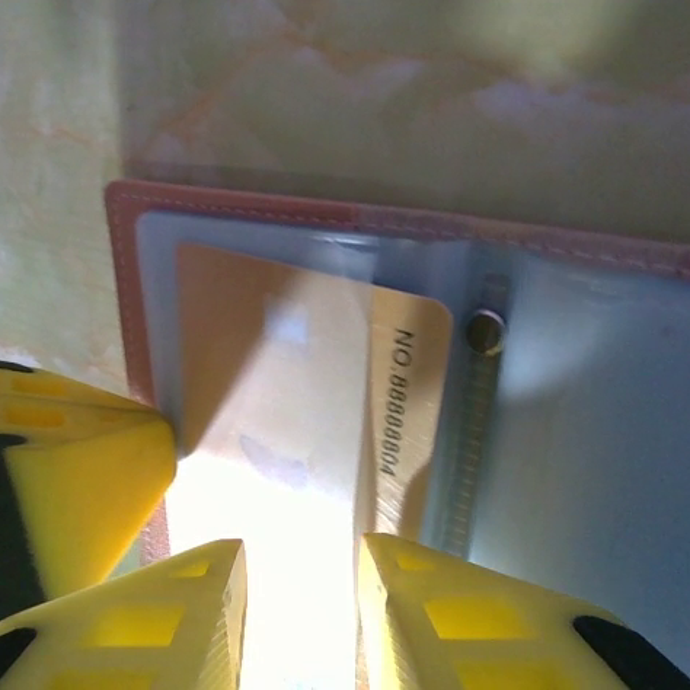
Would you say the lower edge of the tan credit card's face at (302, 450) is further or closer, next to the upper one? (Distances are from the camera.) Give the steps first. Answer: Normal (right, down, forward): [-0.48, 0.35, -0.81]
Result: further
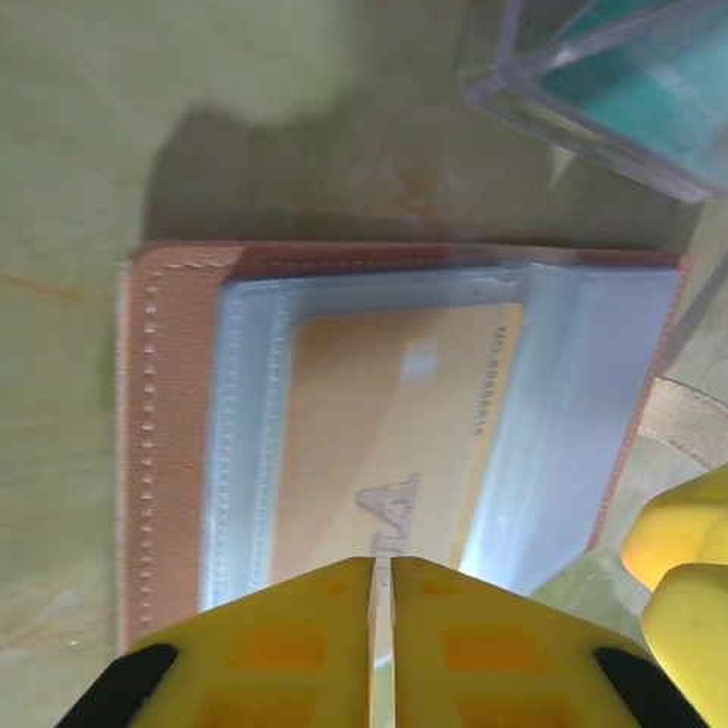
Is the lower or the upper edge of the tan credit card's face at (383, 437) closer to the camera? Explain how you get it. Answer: Normal (right, down, forward): [0.61, 0.38, -0.70]
Result: upper
